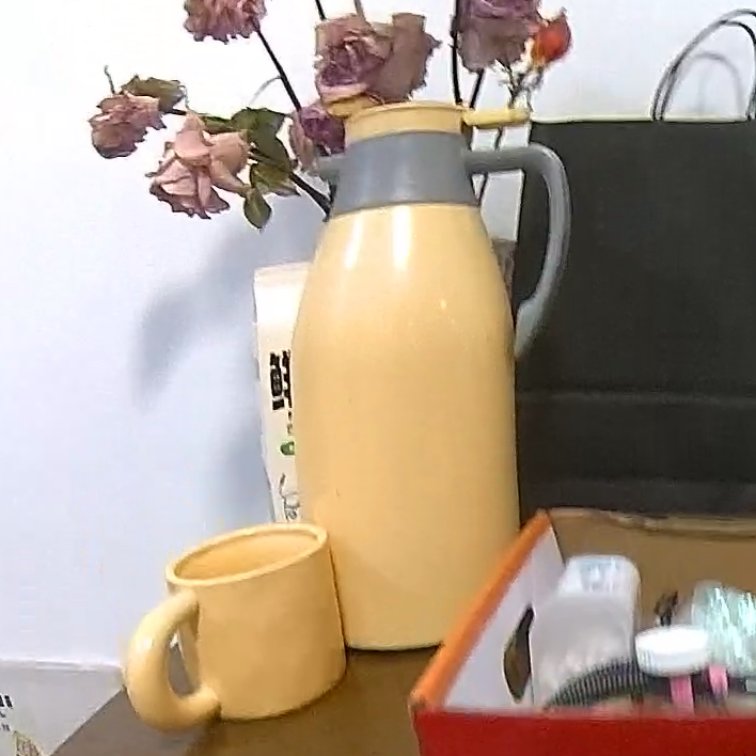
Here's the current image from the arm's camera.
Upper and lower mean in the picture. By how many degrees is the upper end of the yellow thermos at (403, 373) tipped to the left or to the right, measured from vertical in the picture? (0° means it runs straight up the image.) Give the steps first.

Ends: upper (409, 101); lower (430, 647)
Result: left by 2 degrees

